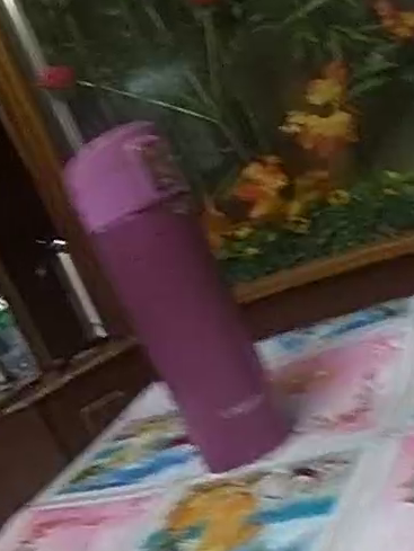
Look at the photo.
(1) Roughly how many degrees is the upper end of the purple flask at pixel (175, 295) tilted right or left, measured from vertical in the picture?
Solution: 24° left
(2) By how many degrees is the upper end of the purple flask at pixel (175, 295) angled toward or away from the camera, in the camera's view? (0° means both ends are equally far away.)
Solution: 8° toward the camera
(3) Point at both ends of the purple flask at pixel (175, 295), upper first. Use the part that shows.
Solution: (104, 133) and (250, 462)
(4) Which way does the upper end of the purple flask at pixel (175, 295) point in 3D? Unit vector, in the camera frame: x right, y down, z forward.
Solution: [-0.38, -0.92, -0.12]
